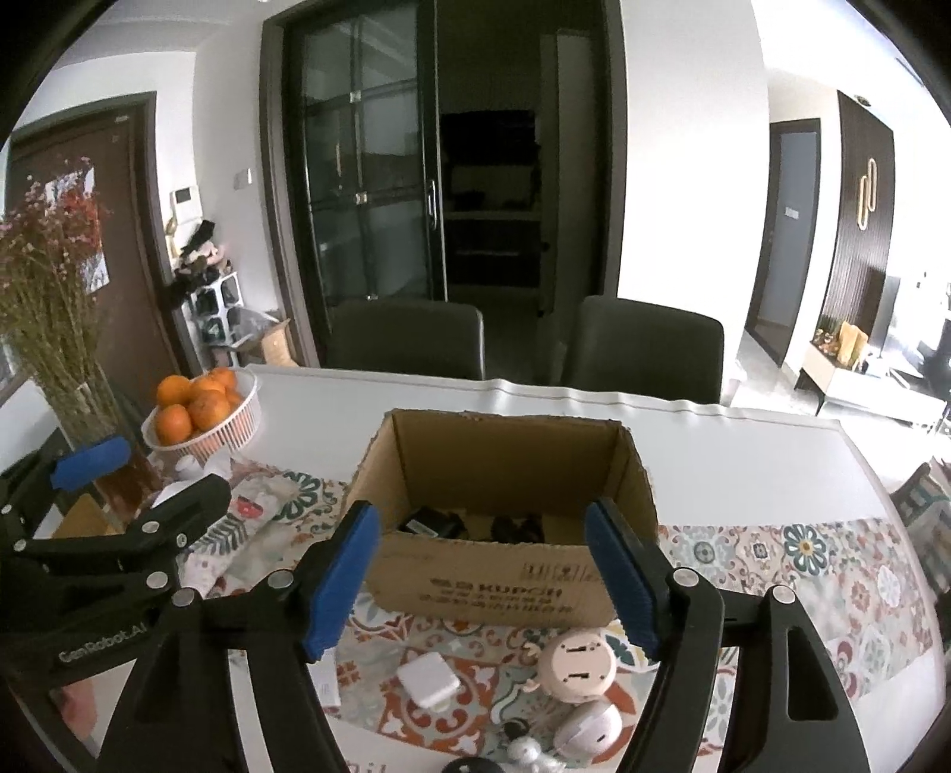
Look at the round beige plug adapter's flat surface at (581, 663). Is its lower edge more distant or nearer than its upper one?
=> Nearer.
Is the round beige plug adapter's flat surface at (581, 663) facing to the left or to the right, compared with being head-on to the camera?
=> Right.
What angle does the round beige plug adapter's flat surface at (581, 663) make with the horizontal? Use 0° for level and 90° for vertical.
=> 7 degrees.
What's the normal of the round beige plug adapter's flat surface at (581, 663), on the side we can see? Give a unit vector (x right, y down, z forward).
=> (0.08, -0.85, -0.53)
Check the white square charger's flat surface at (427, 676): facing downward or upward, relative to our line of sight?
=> Up.
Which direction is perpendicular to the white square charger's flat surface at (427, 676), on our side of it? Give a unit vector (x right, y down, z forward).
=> (-0.07, -0.86, -0.50)
